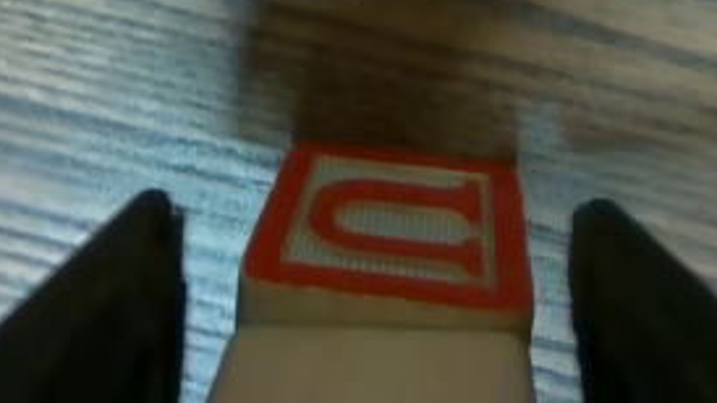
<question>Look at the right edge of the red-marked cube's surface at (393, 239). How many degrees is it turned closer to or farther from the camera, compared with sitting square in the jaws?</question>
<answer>6 deg farther</answer>
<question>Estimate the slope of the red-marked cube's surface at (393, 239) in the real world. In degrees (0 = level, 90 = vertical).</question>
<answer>88 deg</answer>
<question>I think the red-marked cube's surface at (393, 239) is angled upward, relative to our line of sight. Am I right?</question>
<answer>yes</answer>
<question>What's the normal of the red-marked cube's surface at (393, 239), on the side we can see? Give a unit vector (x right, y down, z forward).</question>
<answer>x=0.09, y=-0.84, z=-0.54</answer>
